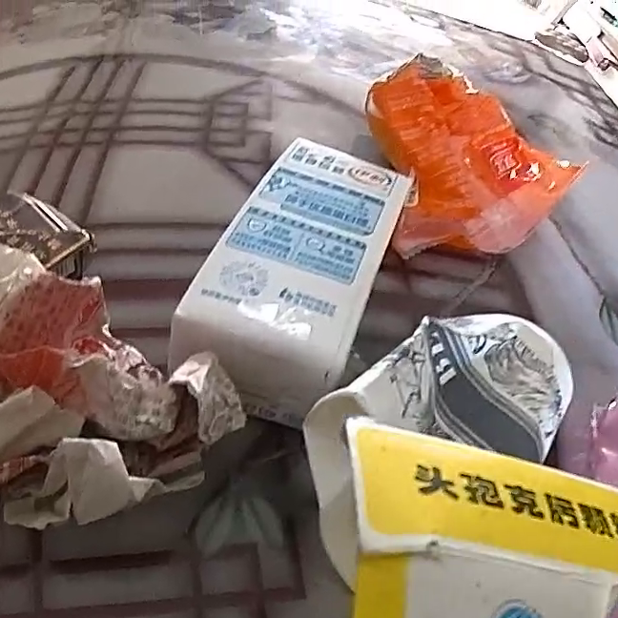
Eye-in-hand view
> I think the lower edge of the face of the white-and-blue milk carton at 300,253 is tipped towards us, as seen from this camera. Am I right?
Yes.
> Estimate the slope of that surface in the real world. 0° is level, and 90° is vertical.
1 deg.
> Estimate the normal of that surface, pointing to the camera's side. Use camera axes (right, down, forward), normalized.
x=0.23, y=-0.67, z=-0.71
